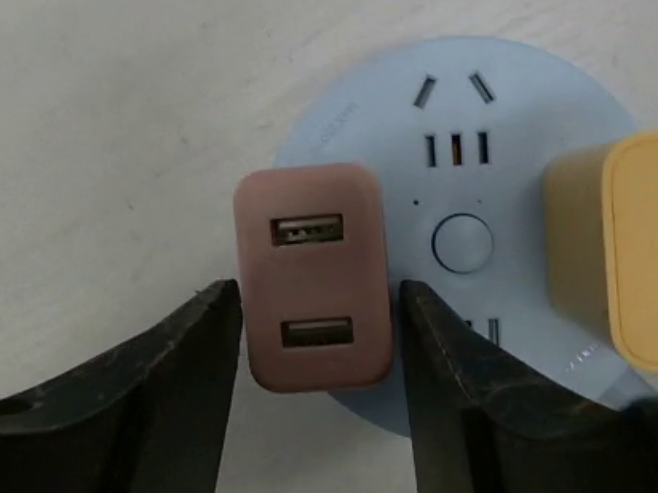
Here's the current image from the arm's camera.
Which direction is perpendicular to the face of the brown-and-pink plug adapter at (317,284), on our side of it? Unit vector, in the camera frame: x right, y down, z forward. [-0.04, 0.10, -0.99]
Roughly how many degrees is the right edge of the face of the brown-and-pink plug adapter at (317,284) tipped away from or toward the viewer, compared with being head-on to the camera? 3 degrees toward
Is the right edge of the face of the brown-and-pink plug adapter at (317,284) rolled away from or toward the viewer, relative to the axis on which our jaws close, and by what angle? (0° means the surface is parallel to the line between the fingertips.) 1 degree toward
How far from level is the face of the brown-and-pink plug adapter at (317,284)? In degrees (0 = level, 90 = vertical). 3 degrees
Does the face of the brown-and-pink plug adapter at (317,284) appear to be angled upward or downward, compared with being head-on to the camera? down
